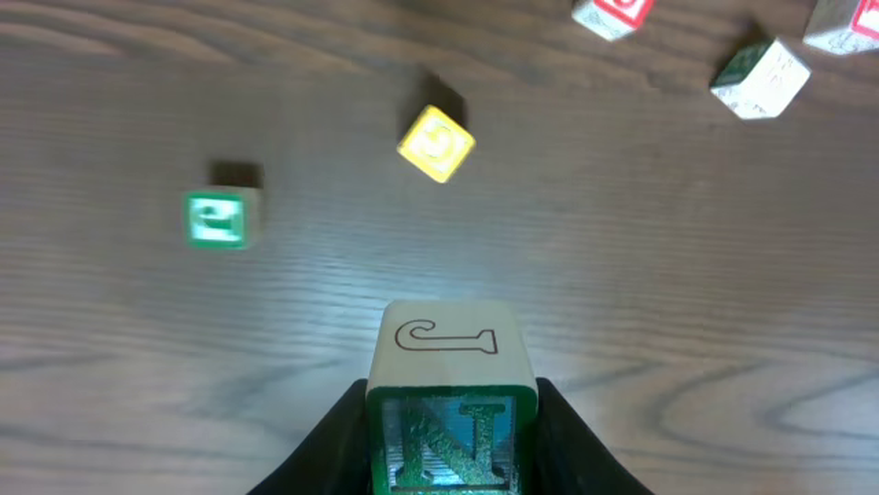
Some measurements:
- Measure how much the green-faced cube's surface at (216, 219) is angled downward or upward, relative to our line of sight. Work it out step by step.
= Normal (right, down, forward): (0.07, 0.22, -0.97)
Result: 10 deg downward.
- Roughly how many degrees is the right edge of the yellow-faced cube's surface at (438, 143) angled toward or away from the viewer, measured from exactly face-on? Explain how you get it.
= Normal (right, down, forward): (0.07, 0.26, -0.96)
Result: 4 deg away from the viewer.
